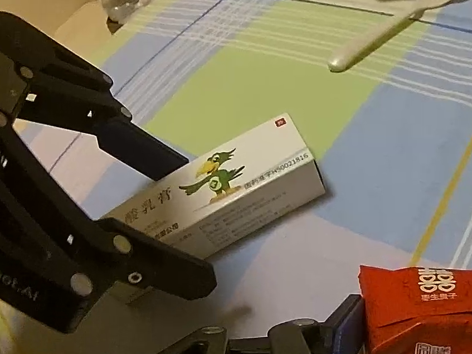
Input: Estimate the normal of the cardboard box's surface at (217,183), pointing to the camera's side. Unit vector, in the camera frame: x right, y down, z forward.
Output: [-0.37, -0.57, -0.73]
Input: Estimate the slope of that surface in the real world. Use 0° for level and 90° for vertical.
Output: 3 degrees.
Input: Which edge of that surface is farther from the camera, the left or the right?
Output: The left edge.
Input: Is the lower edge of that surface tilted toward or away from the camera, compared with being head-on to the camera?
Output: Toward the camera.
